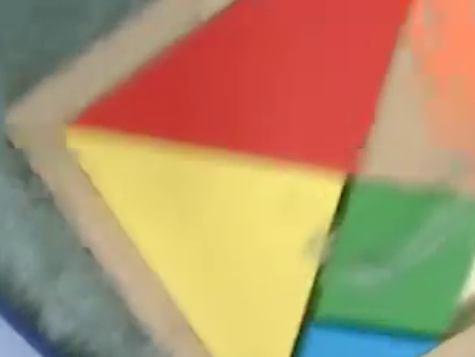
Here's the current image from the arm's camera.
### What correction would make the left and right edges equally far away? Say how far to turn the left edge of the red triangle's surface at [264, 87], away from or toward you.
turn it away from me by 15 degrees

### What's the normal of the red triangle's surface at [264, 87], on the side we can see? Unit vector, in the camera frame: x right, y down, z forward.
[0.23, 0.11, -0.97]

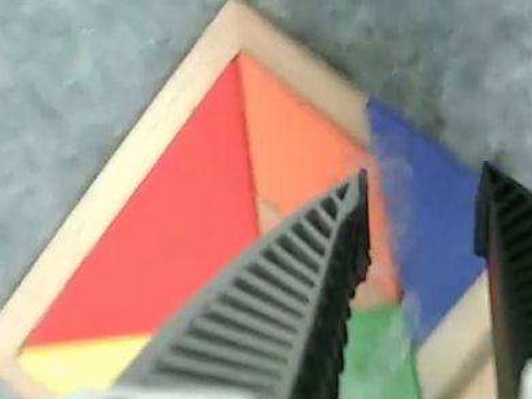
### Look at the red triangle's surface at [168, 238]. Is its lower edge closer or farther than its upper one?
farther

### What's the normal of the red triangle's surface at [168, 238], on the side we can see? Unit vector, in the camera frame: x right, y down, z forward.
[-0.30, 0.19, -0.94]

